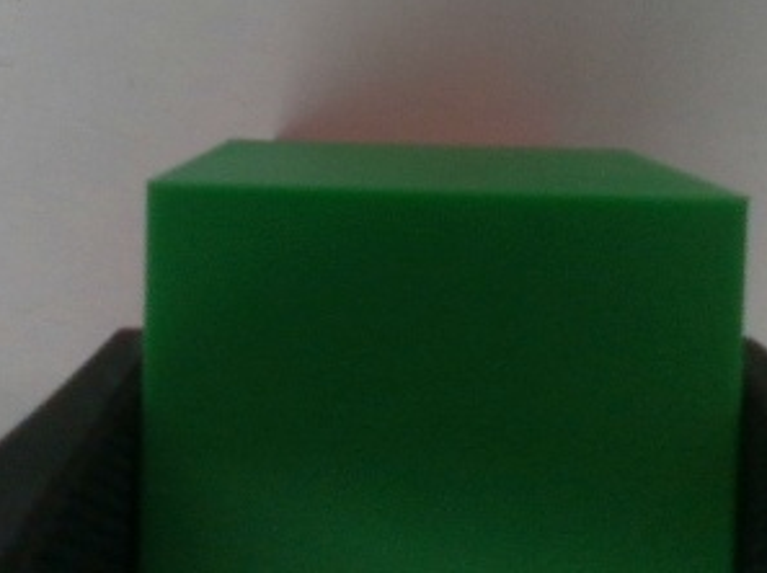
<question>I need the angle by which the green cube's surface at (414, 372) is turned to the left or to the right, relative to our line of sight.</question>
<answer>4° right.</answer>
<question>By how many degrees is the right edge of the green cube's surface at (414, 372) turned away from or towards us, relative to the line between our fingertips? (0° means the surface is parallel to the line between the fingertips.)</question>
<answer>1° away.</answer>
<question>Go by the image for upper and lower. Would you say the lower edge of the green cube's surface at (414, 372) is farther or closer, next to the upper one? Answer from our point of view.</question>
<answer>Farther.</answer>
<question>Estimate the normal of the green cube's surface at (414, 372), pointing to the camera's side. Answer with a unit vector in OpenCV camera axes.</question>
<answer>(0.04, 0.08, -1.00)</answer>
